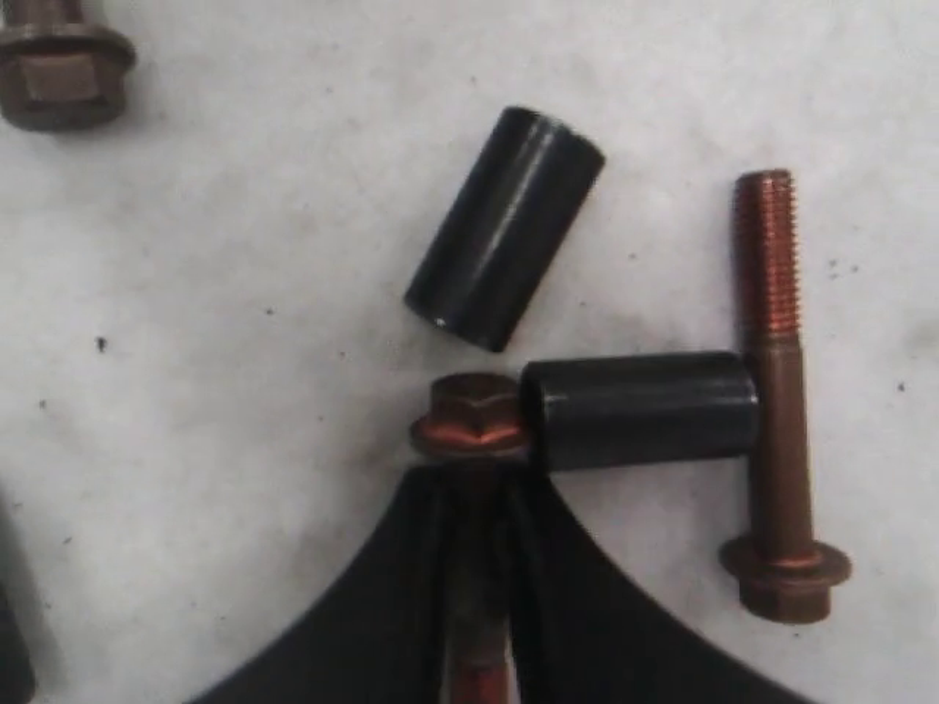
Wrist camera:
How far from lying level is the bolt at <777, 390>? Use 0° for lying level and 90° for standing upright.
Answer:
4°.
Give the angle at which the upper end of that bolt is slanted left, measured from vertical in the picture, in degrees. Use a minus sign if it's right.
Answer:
4
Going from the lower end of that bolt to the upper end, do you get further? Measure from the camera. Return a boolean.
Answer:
False
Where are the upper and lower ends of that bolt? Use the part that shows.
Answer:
<764, 171> and <792, 623>
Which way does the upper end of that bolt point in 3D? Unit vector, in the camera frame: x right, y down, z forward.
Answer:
[-0.08, -0.99, -0.10]
